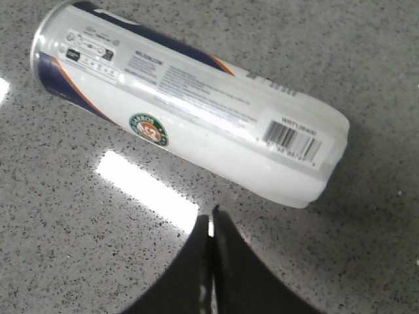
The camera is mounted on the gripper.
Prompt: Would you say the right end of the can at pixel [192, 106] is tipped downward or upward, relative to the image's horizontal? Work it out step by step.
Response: Ends: right [334, 171]; left [35, 33]
Result: down

